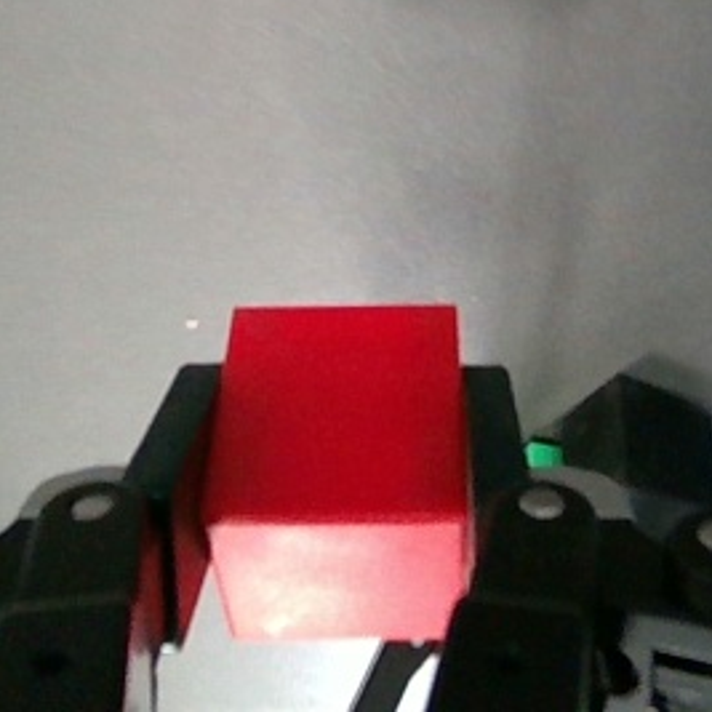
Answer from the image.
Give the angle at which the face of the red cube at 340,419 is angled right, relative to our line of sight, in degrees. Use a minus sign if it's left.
-2
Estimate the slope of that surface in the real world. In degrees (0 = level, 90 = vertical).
89°.
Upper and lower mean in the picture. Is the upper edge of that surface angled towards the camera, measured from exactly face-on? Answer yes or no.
No.
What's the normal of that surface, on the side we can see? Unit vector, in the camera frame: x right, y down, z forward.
x=-0.02, y=-0.56, z=-0.83
